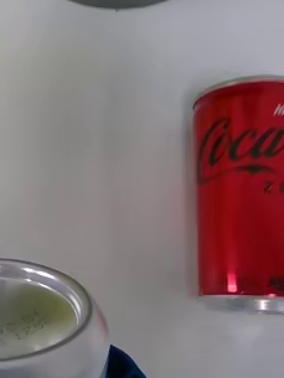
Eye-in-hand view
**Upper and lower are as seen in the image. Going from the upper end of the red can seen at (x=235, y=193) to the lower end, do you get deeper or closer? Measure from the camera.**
closer

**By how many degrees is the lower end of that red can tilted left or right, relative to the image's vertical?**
1 degree left

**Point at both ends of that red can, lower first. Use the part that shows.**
(x=233, y=308) and (x=237, y=78)

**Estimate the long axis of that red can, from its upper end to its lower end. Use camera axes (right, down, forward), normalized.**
[-0.06, 0.97, -0.25]

